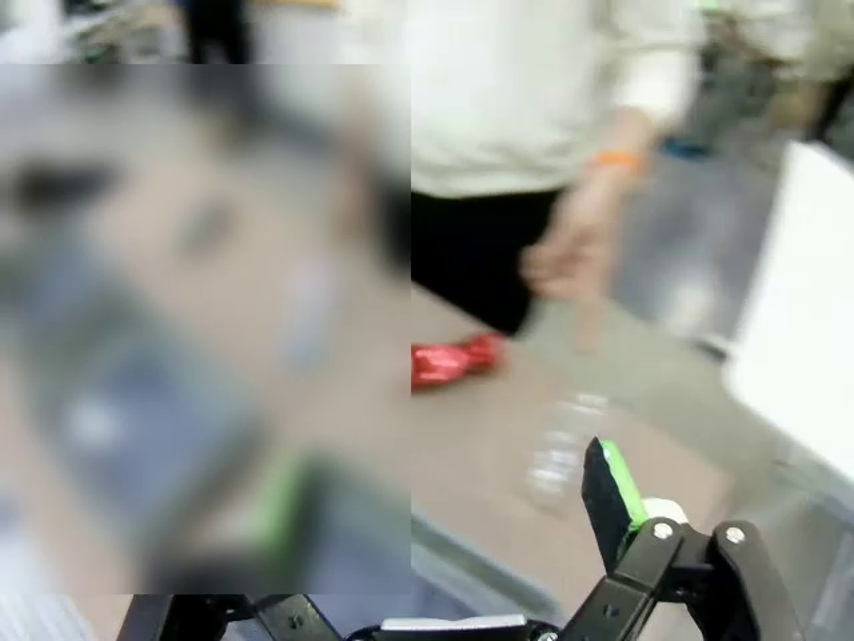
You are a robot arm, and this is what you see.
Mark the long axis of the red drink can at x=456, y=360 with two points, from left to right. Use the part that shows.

x=406, y=373 and x=505, y=348

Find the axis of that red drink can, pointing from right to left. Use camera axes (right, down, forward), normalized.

x=-0.97, y=0.23, z=-0.11

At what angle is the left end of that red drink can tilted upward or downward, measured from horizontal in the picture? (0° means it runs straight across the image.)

14 degrees downward

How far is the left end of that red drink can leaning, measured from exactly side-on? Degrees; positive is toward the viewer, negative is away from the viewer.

9

